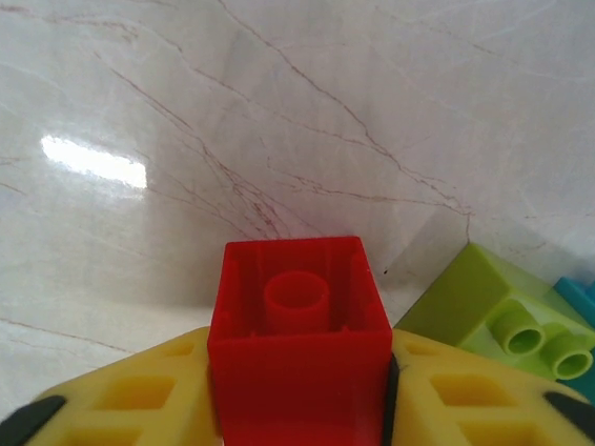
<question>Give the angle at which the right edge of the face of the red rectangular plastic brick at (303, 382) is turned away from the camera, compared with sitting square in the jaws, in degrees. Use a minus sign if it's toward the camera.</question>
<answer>3</answer>
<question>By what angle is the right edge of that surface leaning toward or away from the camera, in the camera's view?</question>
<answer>away from the camera by 5 degrees</answer>
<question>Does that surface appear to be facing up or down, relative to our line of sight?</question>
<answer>down</answer>
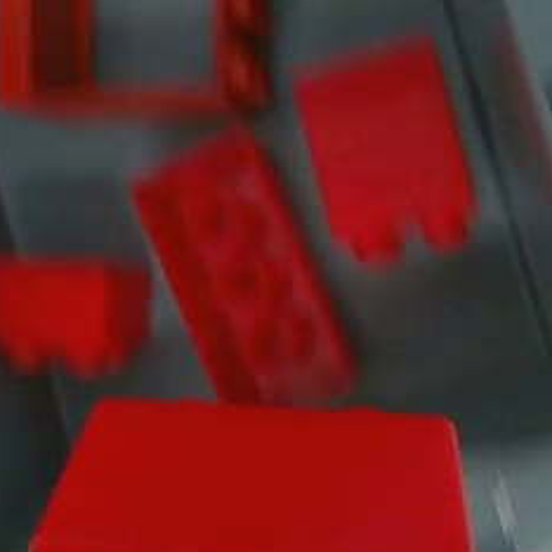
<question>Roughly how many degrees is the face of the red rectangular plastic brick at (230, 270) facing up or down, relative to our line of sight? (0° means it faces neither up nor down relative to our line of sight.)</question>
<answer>down by 4 degrees</answer>
